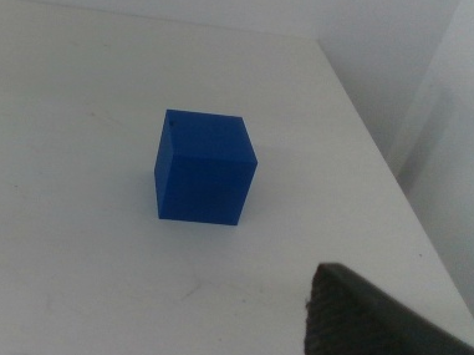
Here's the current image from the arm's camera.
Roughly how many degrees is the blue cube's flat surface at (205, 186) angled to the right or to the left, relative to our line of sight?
9° to the right.

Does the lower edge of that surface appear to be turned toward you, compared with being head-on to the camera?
No.

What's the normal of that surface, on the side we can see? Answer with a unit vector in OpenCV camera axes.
(0.15, 0.66, -0.73)

